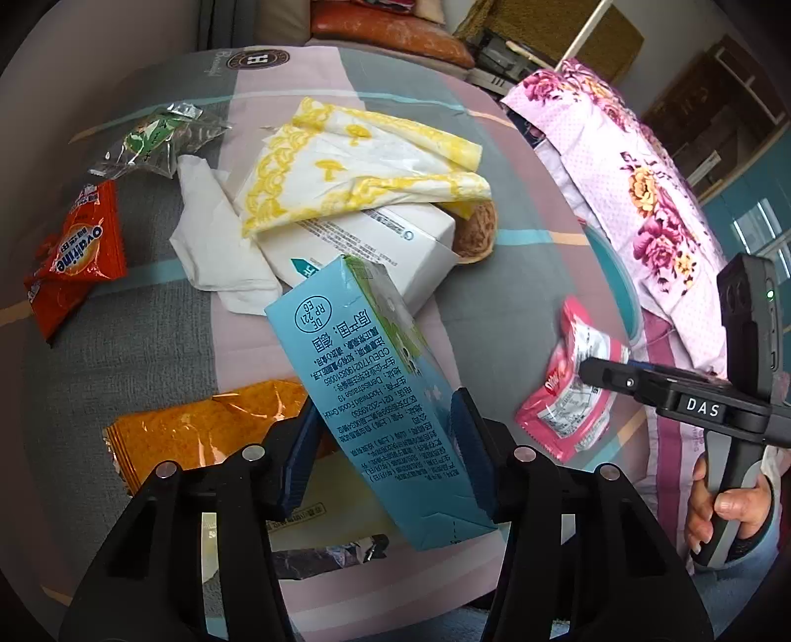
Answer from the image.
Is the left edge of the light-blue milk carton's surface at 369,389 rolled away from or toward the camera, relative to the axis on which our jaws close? away
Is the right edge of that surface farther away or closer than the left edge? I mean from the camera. closer
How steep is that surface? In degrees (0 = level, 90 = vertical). 39°
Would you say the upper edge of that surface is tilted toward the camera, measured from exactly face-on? yes
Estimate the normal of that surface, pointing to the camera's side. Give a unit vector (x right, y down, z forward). [-0.12, 0.14, -0.98]
